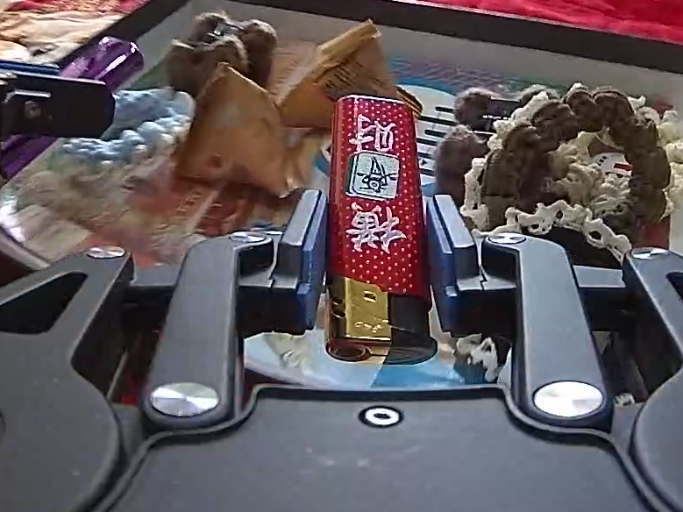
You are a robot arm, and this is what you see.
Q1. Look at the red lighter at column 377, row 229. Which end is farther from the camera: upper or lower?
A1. The upper end.

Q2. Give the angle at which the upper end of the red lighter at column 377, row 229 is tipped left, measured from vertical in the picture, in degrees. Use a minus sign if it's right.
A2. 1

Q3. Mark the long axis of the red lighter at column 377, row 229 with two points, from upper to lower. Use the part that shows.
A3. column 375, row 95 and column 380, row 363

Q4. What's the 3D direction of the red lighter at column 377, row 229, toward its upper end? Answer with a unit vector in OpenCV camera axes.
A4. (0.03, -0.78, 0.62)

